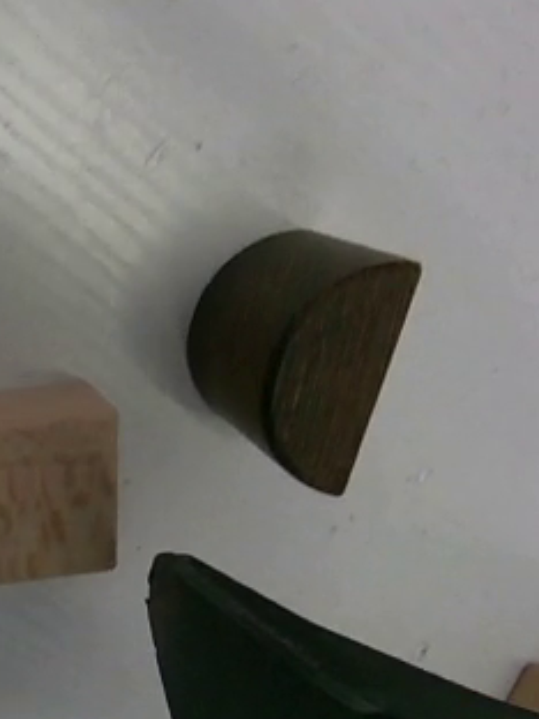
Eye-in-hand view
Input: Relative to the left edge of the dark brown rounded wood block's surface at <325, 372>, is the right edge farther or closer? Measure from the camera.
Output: Farther.
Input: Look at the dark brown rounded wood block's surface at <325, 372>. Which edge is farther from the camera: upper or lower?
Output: Lower.
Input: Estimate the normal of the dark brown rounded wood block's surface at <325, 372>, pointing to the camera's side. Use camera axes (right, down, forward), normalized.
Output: (0.45, 0.27, -0.85)
